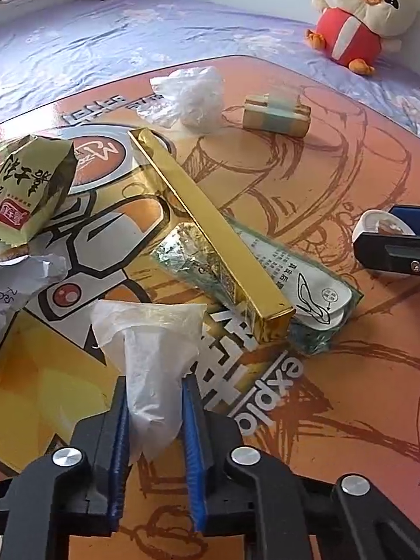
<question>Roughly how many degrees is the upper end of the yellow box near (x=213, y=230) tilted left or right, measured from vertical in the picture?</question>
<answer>left by 36°</answer>
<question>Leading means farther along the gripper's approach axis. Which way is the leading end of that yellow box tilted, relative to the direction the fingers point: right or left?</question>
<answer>left</answer>
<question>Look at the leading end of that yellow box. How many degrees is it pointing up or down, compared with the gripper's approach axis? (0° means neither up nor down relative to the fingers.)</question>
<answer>up by 36°</answer>
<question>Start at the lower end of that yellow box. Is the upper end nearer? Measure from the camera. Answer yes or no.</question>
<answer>no</answer>
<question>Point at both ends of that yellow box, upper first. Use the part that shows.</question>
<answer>(x=135, y=128) and (x=285, y=337)</answer>
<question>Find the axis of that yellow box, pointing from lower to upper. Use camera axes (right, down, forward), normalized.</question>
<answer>[-0.43, -0.71, 0.57]</answer>
